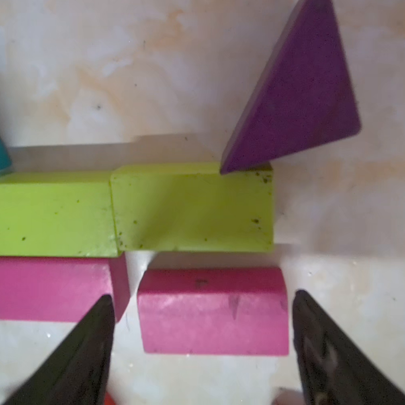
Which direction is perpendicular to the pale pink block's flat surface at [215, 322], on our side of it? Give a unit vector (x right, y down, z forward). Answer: [-0.09, 0.35, -0.93]
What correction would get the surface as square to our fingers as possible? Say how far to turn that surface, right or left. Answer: turn it right by 6 degrees
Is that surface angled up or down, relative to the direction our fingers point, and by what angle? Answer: up by 14 degrees
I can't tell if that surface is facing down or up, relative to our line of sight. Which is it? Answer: down
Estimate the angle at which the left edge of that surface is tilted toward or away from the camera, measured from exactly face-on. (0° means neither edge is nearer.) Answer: away by 4 degrees
